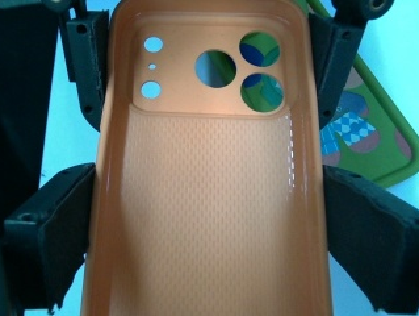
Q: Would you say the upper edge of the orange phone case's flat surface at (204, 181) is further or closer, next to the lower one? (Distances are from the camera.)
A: Further.
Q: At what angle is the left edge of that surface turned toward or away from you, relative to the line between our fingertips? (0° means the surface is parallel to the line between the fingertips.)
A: 0°.
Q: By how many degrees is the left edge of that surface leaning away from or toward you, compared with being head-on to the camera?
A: Toward by 5°.
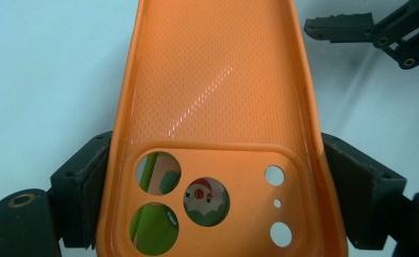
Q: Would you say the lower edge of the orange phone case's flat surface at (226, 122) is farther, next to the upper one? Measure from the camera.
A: No.
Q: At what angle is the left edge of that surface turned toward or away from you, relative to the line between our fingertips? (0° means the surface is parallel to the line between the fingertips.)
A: Toward by 2°.
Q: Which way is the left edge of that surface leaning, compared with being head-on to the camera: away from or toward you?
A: Toward.
